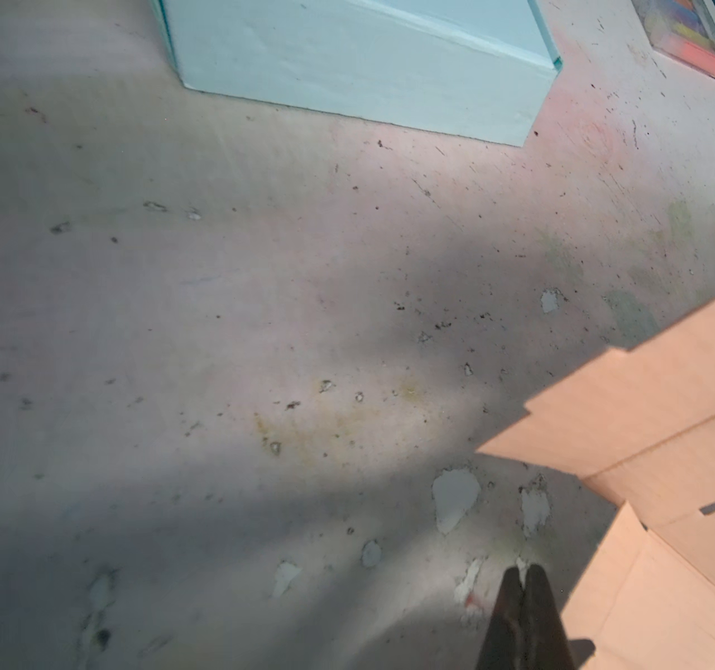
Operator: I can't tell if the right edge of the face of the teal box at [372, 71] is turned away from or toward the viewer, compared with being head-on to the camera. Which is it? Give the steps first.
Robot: Normal (right, down, forward): [0.26, 0.87, -0.41]
Result: Away from the viewer
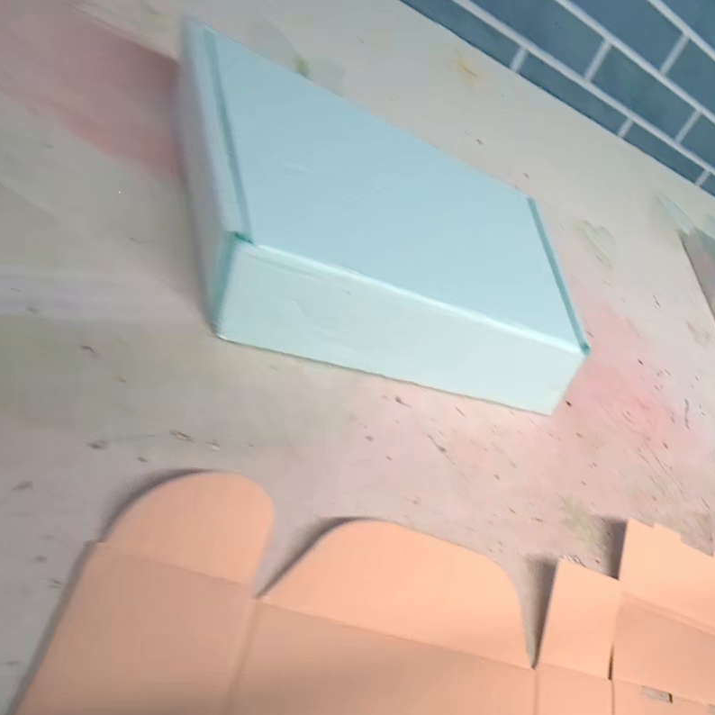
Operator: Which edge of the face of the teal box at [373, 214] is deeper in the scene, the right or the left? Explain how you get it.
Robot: Normal (right, down, forward): [0.34, -0.64, -0.69]
Result: The right edge
